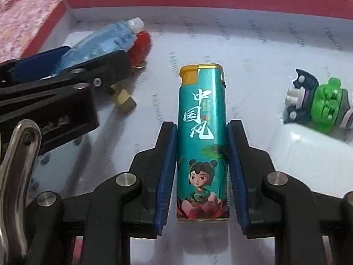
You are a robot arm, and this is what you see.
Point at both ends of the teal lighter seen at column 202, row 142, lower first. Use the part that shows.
column 199, row 220 and column 204, row 63
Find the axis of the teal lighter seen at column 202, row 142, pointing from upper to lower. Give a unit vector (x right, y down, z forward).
(-0.07, 0.96, -0.28)
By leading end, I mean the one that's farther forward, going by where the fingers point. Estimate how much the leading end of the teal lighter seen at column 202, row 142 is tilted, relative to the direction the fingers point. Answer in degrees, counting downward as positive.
-43
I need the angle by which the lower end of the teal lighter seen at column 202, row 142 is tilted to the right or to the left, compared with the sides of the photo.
2 degrees to the left
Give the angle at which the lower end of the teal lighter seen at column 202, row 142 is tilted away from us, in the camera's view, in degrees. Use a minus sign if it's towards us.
-16
